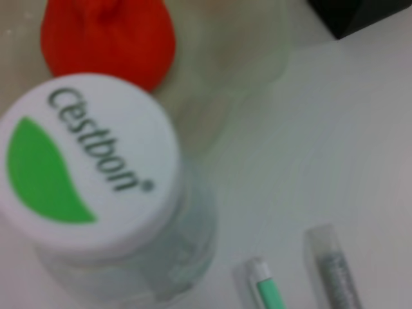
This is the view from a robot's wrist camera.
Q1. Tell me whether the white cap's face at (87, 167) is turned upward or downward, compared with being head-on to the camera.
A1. up

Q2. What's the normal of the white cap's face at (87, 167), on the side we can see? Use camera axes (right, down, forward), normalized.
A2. [0.07, -0.28, -0.96]

